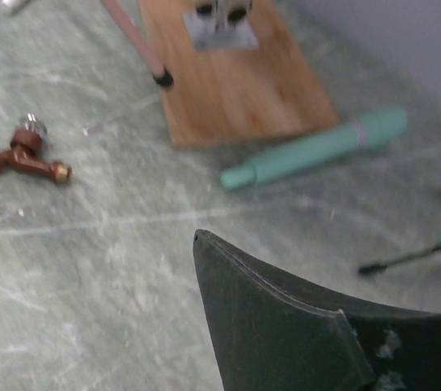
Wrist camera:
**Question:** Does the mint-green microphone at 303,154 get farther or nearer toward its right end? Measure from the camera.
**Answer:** farther

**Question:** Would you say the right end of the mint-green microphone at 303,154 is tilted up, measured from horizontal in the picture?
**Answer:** yep

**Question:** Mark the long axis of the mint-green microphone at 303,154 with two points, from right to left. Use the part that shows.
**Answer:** 408,117 and 221,183

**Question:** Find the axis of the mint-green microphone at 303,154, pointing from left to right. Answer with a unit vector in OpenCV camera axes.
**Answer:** (0.88, -0.33, 0.36)

